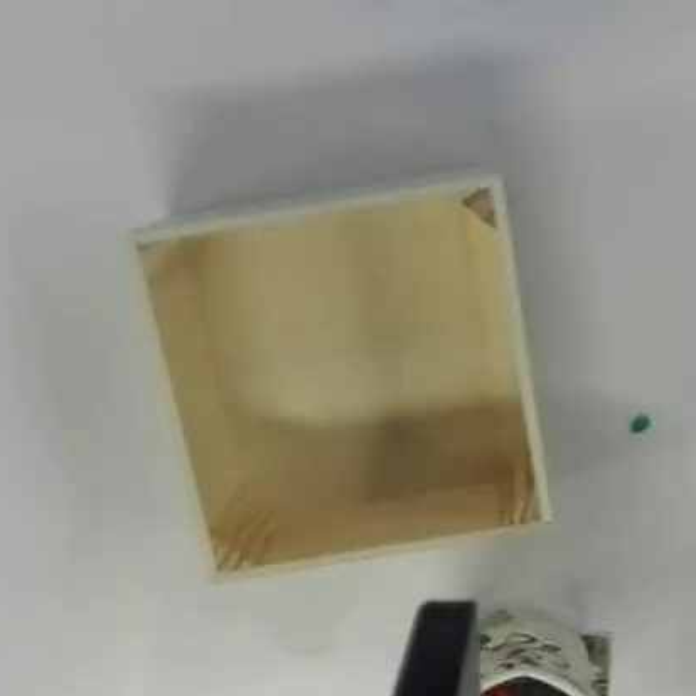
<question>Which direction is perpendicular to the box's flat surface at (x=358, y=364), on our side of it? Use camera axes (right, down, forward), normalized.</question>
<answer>(-0.12, 0.20, -0.97)</answer>
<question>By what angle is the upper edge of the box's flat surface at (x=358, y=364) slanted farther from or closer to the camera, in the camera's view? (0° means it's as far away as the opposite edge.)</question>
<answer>closer to the camera by 13 deg</answer>
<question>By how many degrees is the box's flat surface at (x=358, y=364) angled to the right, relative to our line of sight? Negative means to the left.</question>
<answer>-7</answer>
